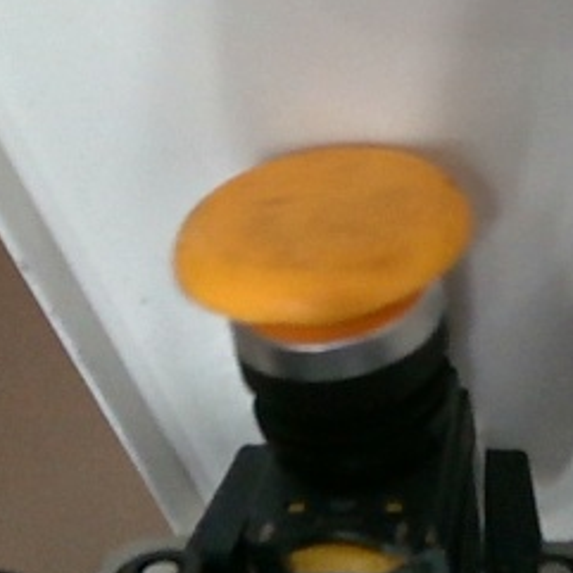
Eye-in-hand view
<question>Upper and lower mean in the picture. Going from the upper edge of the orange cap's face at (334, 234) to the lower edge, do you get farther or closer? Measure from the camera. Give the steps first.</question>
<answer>Normal (right, down, forward): (-0.14, -0.66, -0.73)
Result: Closer</answer>
